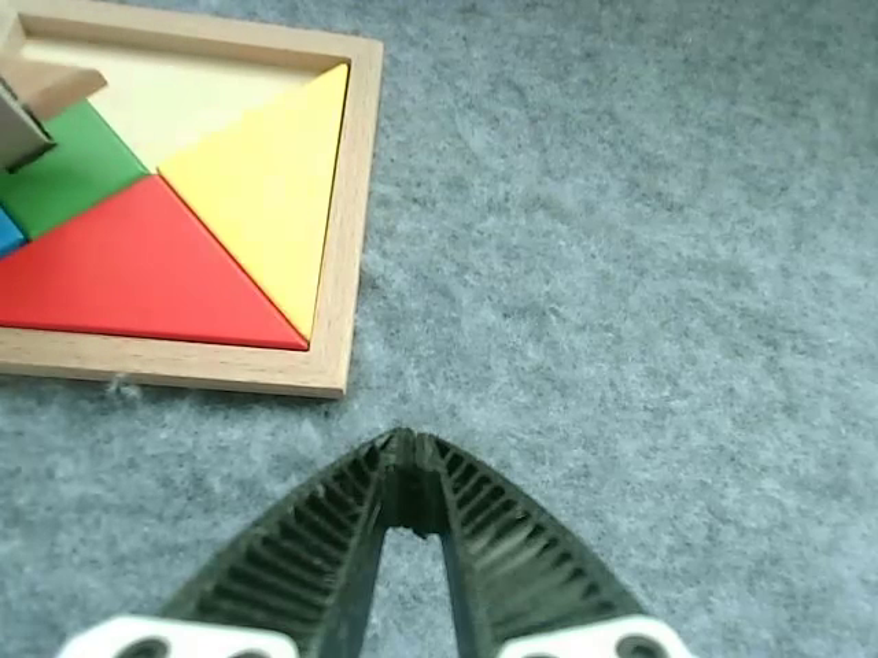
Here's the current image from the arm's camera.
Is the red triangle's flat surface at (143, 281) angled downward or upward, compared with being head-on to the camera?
upward
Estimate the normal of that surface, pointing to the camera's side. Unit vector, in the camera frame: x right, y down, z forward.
(0.13, -0.38, -0.92)
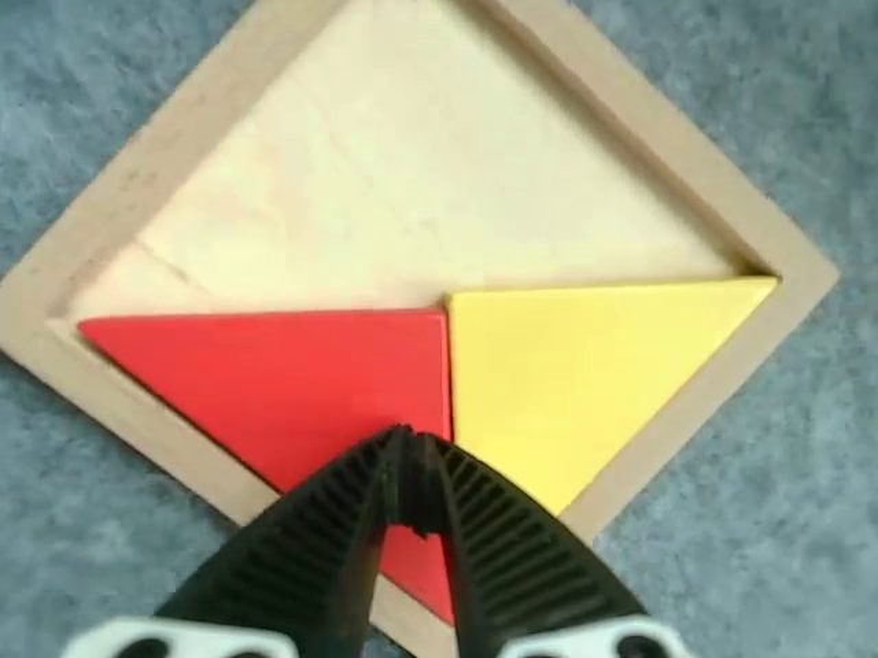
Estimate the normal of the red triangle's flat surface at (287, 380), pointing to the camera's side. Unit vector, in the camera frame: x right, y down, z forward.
(0.08, 0.16, -0.98)
